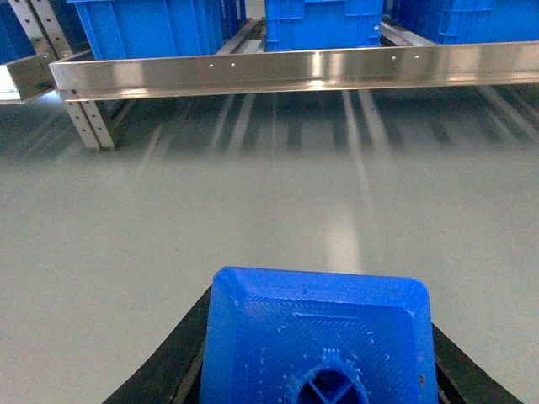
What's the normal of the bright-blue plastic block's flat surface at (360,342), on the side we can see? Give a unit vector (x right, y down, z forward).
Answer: [-0.02, -0.28, -0.96]
